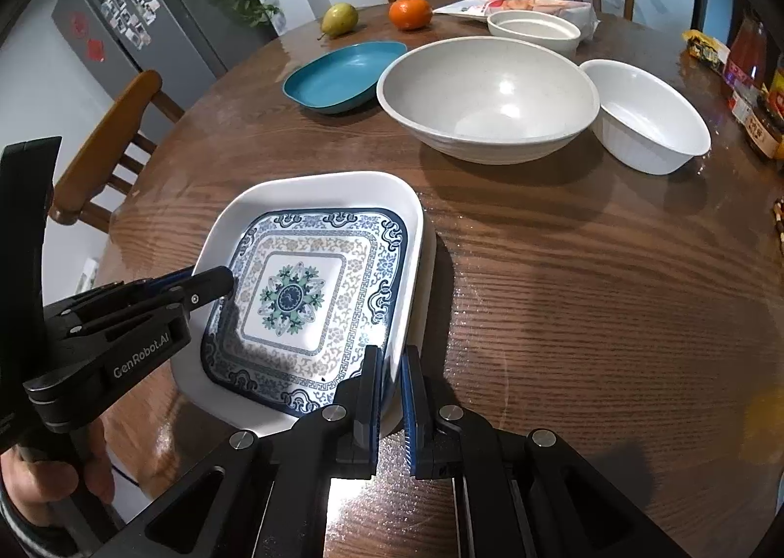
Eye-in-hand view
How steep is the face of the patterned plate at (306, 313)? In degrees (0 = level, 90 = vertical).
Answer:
1°.
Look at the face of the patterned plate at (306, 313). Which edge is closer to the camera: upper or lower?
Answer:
Lower.
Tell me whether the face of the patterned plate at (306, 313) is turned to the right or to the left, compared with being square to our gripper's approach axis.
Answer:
Left.
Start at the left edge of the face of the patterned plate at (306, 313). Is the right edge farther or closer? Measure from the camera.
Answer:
Closer.
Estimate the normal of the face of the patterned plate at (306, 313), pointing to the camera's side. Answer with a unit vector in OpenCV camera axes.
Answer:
[-0.24, -0.40, -0.88]
